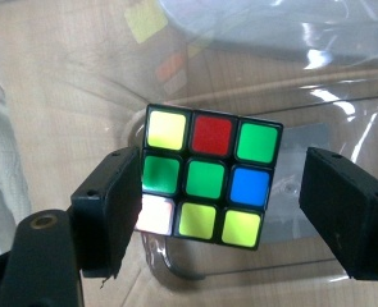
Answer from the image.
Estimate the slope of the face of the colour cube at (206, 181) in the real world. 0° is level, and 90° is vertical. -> 3 degrees
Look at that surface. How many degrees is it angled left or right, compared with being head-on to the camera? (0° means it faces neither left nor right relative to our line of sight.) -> Left by 1 degree
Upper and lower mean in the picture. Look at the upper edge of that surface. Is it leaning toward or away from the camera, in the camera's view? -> Toward
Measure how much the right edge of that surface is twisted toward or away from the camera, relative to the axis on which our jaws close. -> Toward by 4 degrees
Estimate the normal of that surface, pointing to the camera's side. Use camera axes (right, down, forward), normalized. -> x=-0.08, y=0.14, z=-0.99
